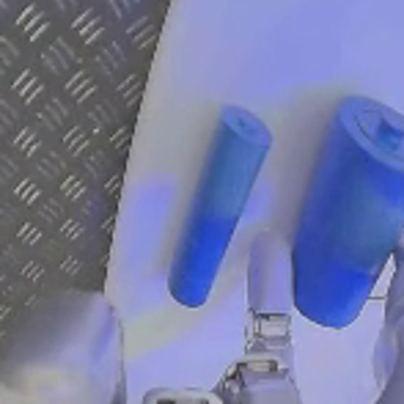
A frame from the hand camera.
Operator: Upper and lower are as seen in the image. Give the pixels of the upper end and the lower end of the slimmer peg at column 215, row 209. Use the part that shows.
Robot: column 255, row 117 and column 179, row 303
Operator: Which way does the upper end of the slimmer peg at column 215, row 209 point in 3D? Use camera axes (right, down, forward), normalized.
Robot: x=0.36, y=-0.76, z=-0.54
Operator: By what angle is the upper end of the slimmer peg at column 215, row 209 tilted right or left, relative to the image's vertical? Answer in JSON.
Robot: {"direction": "right", "degrees": 22}
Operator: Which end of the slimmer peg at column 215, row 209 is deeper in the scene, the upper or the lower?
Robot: The lower end
